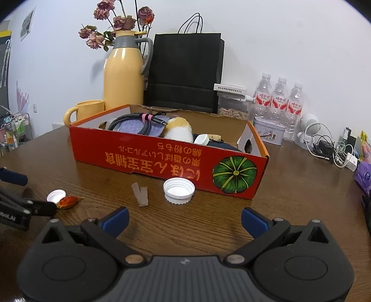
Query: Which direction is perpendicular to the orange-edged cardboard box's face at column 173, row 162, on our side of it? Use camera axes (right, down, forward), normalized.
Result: [-0.23, 0.41, -0.88]
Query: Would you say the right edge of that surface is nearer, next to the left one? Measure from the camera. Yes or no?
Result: yes
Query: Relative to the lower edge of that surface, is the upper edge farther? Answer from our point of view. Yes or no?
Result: no
